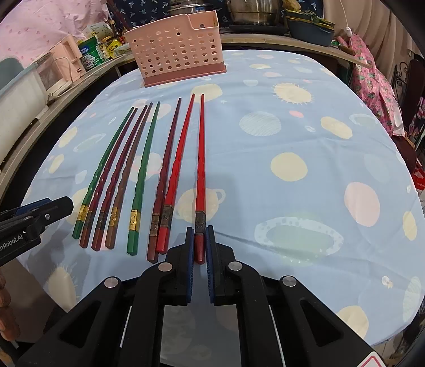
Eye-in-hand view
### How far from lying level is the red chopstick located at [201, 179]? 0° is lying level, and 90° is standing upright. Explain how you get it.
Ends: upper [202, 94]; lower [199, 264]
Axis, lower to upper (right, down, forward): (-0.02, -0.81, 0.58)
Up: (-0.14, -0.57, -0.81)
Result: 0°

